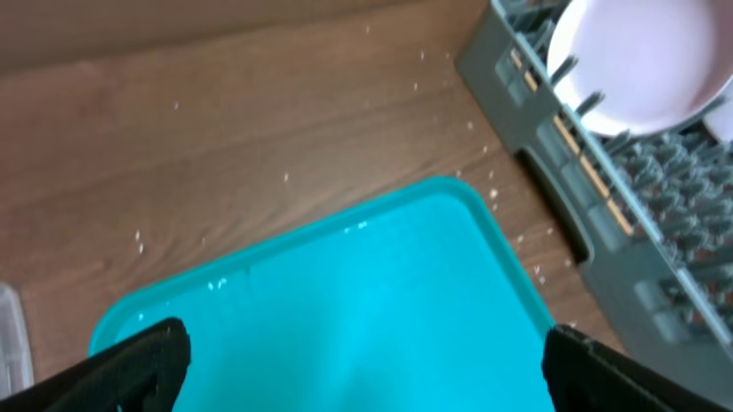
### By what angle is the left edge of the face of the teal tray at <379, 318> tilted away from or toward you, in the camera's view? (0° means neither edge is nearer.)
9 deg toward me.

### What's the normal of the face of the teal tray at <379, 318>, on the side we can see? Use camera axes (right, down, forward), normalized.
[0.13, -0.36, -0.93]

